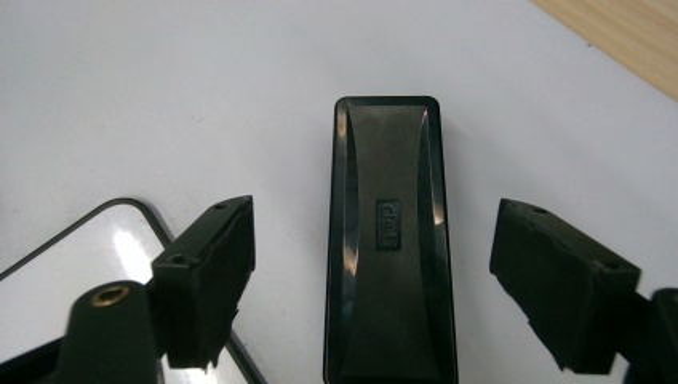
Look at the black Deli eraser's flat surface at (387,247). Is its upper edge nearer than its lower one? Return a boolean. False
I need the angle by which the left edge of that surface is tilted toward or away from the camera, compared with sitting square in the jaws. Away from the camera by 4°.
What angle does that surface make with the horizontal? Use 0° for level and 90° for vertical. 1°.
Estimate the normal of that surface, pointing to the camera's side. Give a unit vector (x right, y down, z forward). x=-0.06, y=-0.32, z=-0.94
